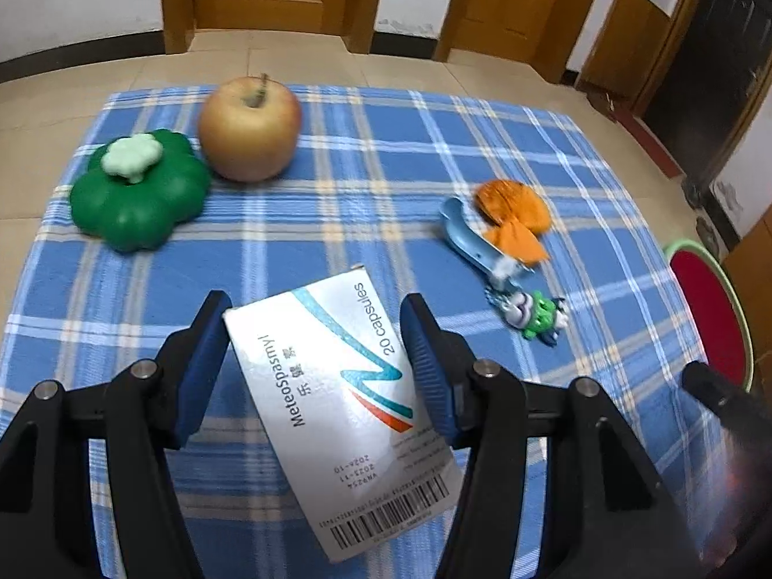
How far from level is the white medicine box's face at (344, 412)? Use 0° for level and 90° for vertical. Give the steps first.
Normal (right, down, forward): x=0.26, y=-0.32, z=-0.91
Up: x=0.25, y=-0.48, z=-0.84
Result: 10°
